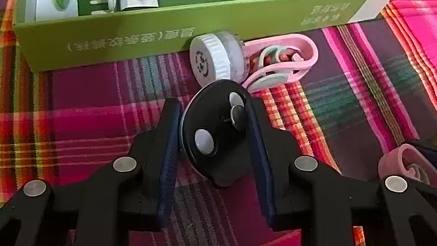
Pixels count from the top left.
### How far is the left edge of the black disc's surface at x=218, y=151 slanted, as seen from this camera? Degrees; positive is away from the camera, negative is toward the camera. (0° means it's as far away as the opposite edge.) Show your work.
Normal (right, down, forward): (0.45, 0.04, -0.89)
Result: -27

